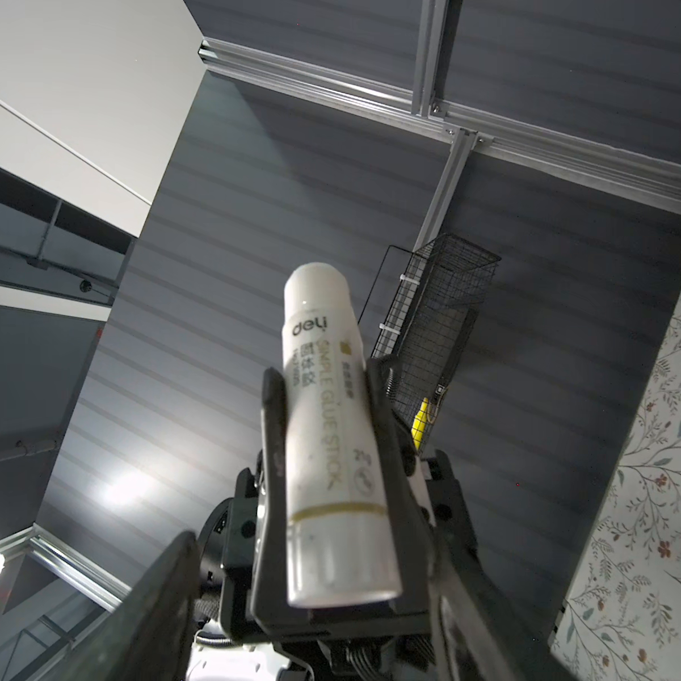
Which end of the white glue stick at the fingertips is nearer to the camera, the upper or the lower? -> Lower.
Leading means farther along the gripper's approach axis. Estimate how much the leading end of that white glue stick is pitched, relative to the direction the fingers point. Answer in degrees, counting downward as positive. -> -29
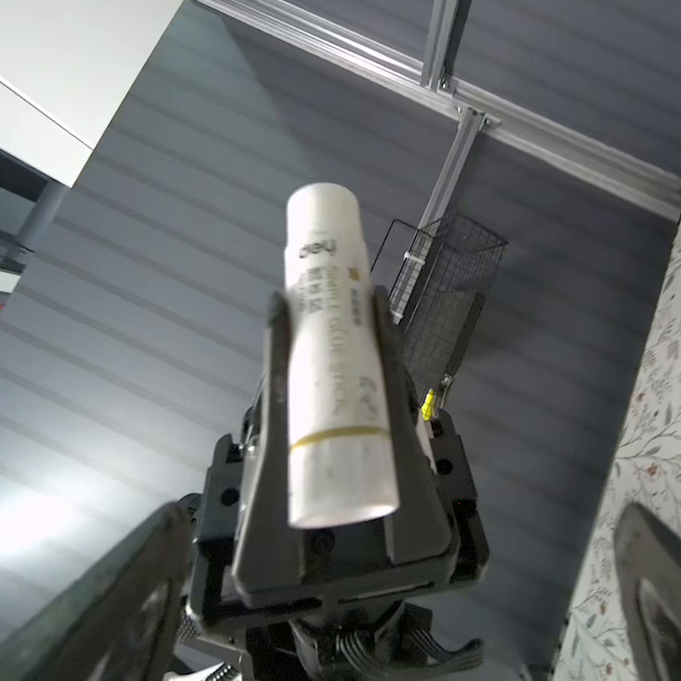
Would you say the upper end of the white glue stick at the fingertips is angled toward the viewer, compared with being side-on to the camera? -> No.
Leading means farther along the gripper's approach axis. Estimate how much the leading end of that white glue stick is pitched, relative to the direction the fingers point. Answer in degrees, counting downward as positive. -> -31
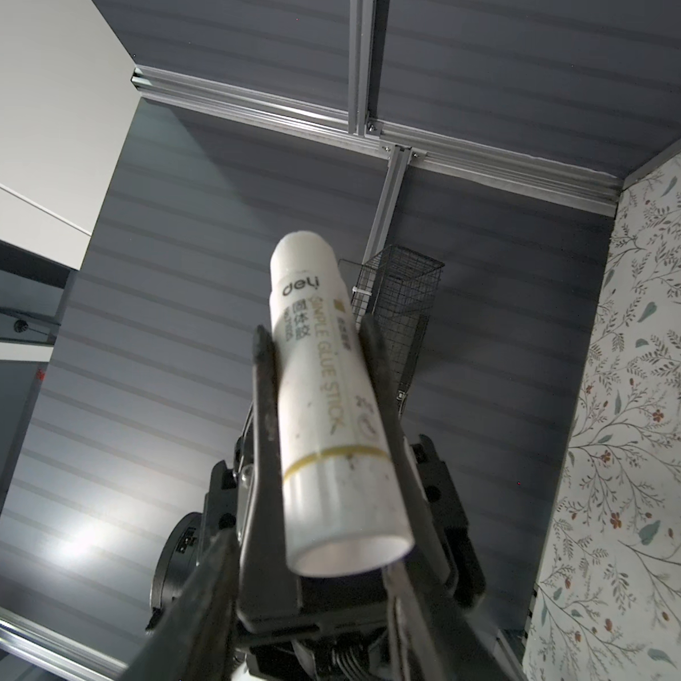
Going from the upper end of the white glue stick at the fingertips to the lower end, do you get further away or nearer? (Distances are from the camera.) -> Nearer.
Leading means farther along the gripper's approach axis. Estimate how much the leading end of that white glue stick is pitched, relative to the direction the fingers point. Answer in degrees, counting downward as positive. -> -23
